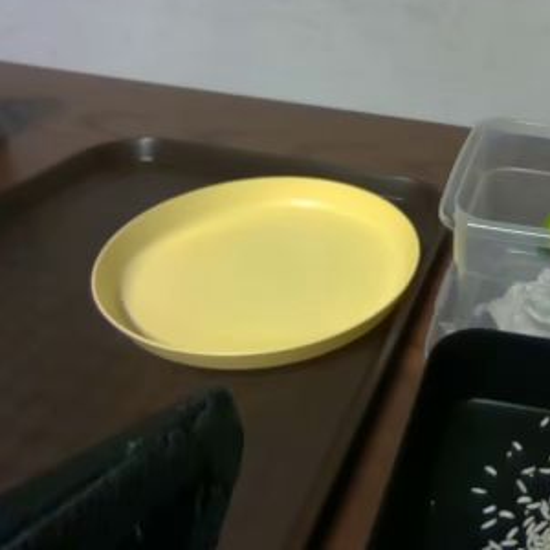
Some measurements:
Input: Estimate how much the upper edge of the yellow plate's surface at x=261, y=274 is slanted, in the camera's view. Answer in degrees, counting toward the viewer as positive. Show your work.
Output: Normal (right, down, forward): [-0.12, -0.78, -0.61]
Result: -52
